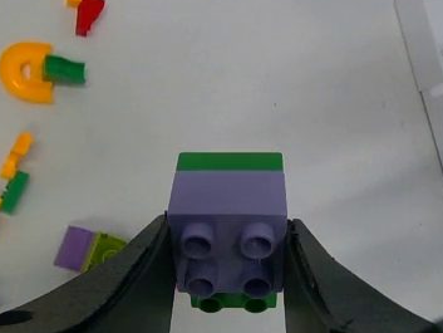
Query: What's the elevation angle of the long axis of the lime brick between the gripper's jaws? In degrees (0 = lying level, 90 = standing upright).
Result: 36 deg
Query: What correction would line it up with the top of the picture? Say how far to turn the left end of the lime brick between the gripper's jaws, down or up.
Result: 0 deg
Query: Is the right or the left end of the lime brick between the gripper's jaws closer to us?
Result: right
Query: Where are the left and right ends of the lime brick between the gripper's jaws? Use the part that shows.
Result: (x=177, y=161) and (x=282, y=161)
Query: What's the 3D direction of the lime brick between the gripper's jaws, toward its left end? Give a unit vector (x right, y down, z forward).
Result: x=-0.99, y=0.00, z=0.16
